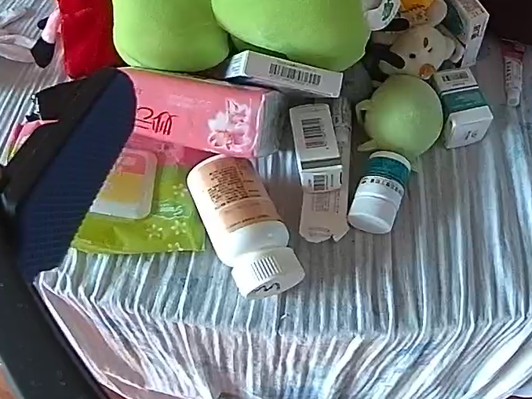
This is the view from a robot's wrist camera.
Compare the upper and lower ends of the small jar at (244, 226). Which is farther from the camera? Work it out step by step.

Ends: lower (278, 293); upper (212, 156)
Axis, upper to lower (right, down, forward): (0.40, 0.85, -0.36)
Result: Upper

